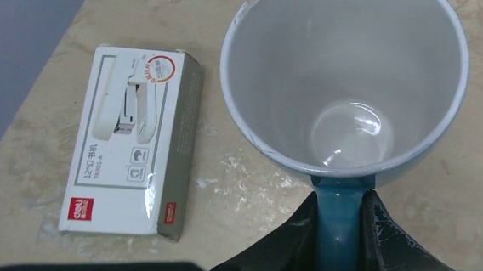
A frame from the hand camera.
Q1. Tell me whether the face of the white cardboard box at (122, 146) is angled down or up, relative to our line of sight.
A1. up

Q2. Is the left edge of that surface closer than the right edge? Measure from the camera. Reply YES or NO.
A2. NO

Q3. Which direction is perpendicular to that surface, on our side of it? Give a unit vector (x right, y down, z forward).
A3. [-0.21, -0.19, -0.96]

